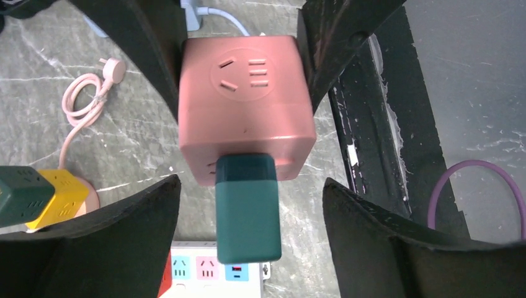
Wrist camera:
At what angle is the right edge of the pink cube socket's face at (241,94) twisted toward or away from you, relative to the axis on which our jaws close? Away by 2°.
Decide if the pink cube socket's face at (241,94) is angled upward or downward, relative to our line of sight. Up.
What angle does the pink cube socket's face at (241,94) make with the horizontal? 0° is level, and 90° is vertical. 24°.
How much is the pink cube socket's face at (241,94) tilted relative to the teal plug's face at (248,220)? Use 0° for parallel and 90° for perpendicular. 3°.
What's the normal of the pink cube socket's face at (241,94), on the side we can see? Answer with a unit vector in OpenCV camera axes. (0.04, -0.37, -0.93)
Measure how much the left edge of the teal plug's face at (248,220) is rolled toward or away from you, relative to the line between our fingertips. Toward by 3°.
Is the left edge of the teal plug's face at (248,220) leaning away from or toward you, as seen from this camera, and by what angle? Toward by 1°.
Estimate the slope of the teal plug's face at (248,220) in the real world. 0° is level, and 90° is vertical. 22°.
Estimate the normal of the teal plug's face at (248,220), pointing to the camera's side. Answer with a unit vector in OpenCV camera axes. (0.06, -0.33, -0.94)
